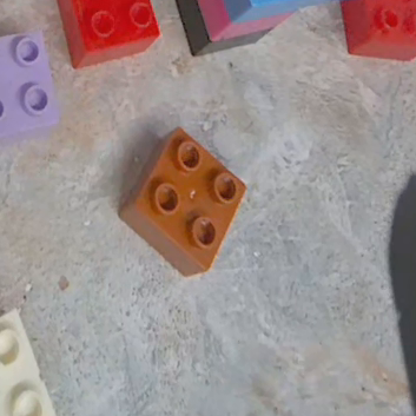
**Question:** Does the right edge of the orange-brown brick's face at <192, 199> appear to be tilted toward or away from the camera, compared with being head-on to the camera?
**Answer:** Away

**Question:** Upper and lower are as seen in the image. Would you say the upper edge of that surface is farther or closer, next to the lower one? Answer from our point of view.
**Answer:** Farther

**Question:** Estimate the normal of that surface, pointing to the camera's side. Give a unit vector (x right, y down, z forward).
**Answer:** (0.29, -0.14, -0.94)

